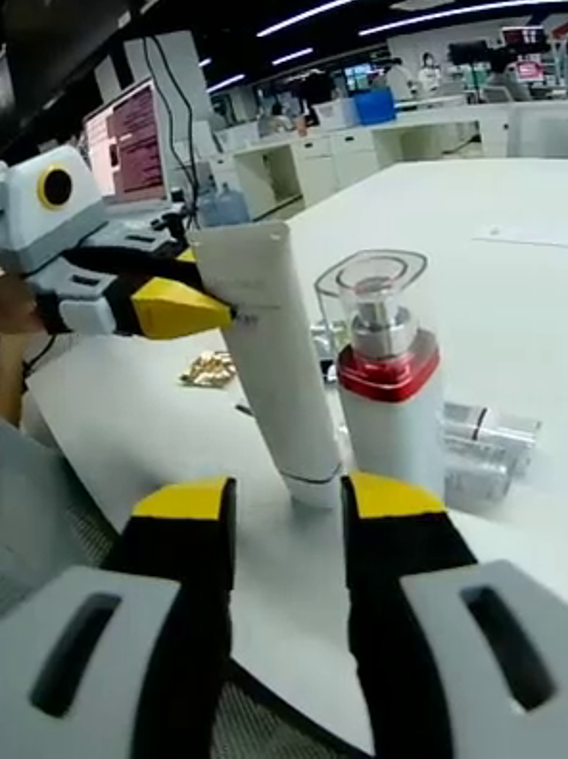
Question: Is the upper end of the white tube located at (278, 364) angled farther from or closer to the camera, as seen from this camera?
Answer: closer

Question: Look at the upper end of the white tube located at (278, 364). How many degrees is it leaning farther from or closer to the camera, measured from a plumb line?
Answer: 5° farther

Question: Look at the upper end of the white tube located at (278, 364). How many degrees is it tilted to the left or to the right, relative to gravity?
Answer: 2° right

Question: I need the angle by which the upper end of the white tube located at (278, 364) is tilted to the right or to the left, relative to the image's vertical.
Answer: 18° left

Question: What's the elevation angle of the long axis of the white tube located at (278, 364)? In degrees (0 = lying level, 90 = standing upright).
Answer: 85°

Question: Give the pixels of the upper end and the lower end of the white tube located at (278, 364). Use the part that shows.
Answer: (234, 219) and (325, 508)

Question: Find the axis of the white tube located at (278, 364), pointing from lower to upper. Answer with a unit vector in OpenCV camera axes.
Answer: (-0.26, -0.81, -0.52)

